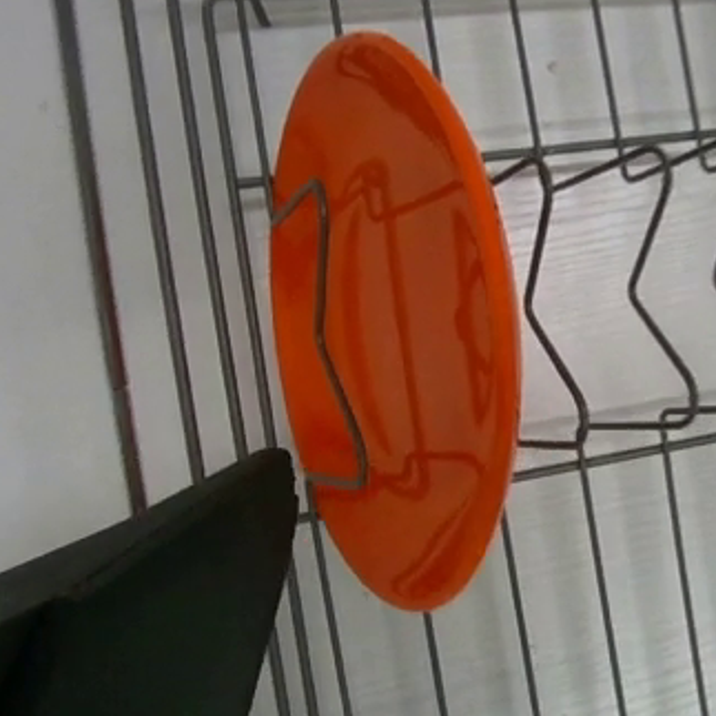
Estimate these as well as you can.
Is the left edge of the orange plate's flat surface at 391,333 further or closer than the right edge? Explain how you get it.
Normal (right, down, forward): [-0.92, 0.13, -0.37]
Result: further
